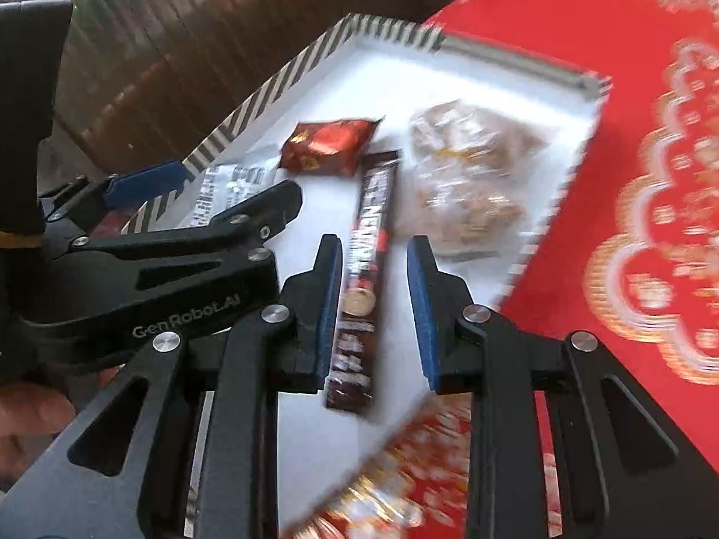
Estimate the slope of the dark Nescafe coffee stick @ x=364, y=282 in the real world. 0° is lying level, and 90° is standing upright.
2 deg.
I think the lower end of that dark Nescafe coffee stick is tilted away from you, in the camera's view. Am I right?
No.
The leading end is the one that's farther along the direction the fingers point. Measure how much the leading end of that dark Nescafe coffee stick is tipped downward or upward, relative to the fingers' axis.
Upward by 41 deg.
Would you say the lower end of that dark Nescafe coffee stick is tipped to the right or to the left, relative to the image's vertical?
To the left.
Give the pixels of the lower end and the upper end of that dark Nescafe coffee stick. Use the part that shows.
x=346, y=412 and x=383, y=149
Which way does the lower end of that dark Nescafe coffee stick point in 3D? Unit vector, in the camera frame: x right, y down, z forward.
(-0.14, 0.95, -0.29)
